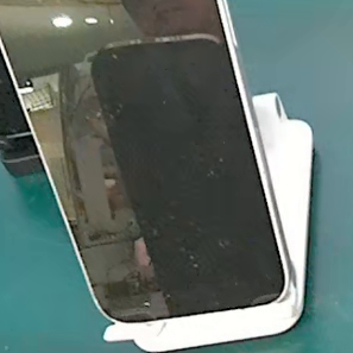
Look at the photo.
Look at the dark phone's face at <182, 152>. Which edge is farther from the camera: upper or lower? Lower
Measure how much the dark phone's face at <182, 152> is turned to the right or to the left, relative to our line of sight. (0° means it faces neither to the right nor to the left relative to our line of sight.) Left by 14 degrees
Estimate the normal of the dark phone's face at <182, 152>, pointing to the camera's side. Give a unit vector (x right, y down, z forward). (-0.24, 0.35, -0.90)
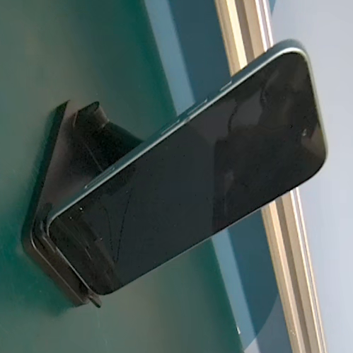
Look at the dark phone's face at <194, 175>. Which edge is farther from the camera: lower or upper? Lower
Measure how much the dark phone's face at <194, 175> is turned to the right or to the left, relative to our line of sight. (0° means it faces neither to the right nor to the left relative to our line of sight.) Right by 11 degrees
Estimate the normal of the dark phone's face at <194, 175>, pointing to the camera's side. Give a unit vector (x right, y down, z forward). (0.15, 0.53, -0.84)
